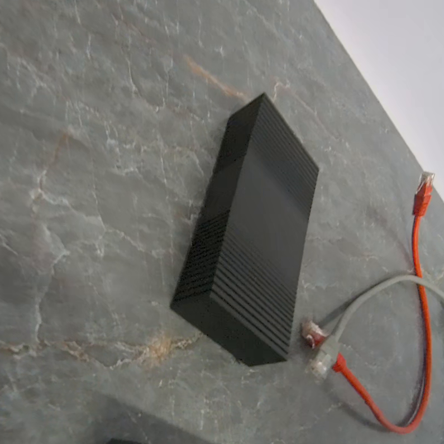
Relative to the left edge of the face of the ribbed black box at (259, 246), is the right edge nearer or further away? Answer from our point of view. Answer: Further away.
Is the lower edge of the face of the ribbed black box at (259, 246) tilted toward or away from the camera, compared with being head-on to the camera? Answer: Toward.
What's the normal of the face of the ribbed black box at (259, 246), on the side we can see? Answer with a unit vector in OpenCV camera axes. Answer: x=0.73, y=-0.33, z=-0.60
